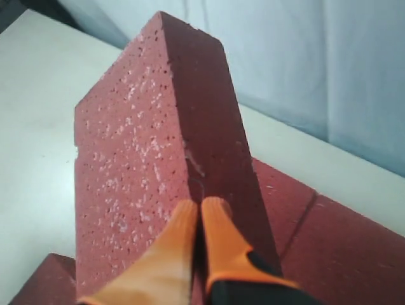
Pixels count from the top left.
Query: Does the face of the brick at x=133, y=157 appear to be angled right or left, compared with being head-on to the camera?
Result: left
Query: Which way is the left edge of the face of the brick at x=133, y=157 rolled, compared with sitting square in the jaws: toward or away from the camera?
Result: away
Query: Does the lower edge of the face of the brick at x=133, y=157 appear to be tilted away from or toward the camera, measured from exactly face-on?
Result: toward
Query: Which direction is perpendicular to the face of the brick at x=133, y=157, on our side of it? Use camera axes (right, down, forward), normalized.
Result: (-0.72, -0.09, -0.69)
